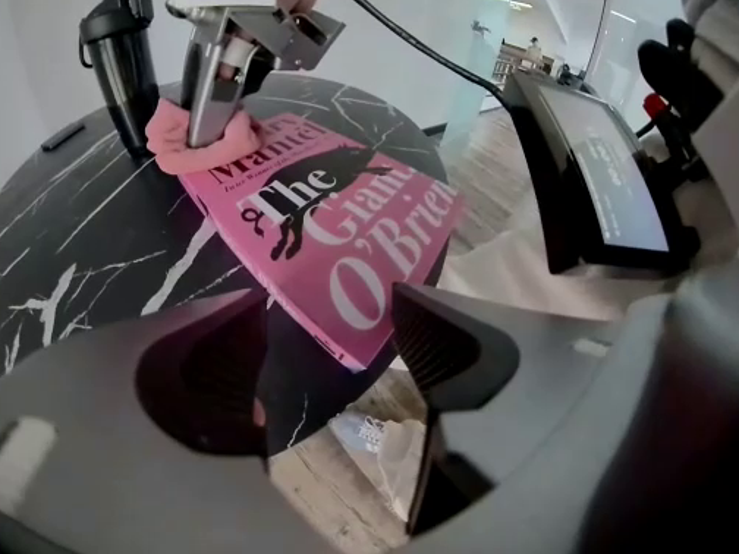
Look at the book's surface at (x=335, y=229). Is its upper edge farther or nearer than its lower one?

farther

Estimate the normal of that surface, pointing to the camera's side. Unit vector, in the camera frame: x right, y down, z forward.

x=0.19, y=-0.45, z=-0.87

